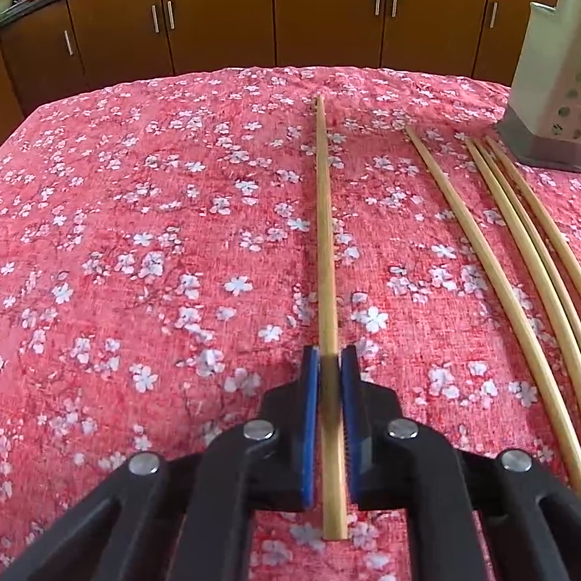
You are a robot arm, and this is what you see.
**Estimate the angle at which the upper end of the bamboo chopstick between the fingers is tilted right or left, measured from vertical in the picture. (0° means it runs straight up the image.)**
2° left

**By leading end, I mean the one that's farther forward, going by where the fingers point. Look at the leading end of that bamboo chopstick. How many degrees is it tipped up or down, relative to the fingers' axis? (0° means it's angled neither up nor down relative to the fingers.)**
36° up

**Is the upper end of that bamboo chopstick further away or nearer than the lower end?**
further away

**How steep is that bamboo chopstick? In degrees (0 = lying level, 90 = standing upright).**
1°

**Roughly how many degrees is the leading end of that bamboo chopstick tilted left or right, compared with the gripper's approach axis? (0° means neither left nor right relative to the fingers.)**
2° left

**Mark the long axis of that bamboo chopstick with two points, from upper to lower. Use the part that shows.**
(320,95) and (334,540)

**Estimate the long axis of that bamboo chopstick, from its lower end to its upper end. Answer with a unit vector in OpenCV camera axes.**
x=0.03, y=-0.81, z=0.58

